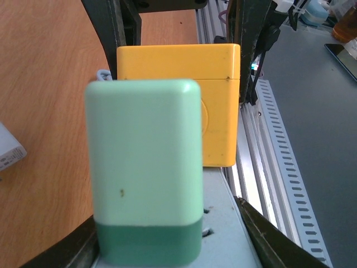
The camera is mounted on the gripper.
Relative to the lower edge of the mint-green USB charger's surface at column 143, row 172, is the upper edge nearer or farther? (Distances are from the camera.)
Nearer

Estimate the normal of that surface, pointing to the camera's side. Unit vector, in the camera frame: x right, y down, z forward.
x=0.01, y=0.12, z=-0.99

